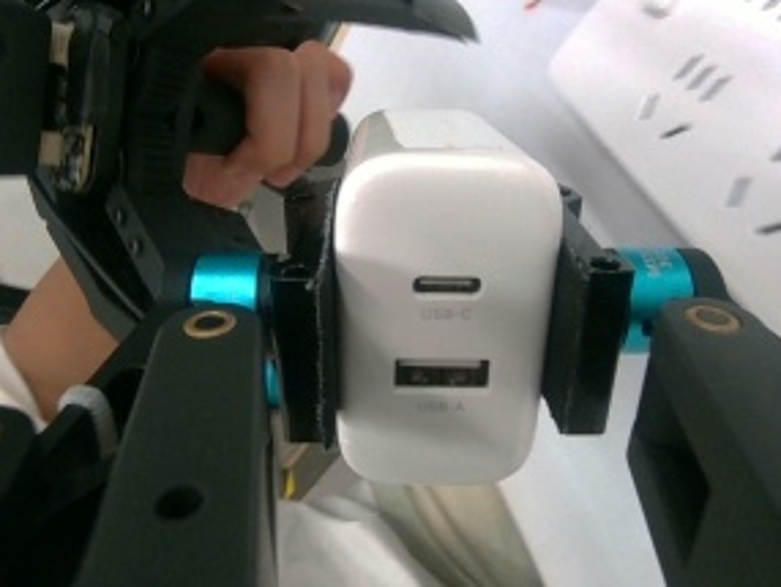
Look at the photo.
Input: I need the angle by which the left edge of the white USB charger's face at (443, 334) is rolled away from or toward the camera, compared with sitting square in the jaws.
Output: 0 degrees.
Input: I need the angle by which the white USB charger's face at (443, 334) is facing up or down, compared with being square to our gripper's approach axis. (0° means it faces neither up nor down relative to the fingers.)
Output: 3 degrees down.
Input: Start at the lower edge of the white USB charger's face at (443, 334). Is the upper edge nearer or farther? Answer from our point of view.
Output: Nearer.
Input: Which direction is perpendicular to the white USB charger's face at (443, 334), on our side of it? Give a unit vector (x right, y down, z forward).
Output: (0.02, 0.42, -0.91)
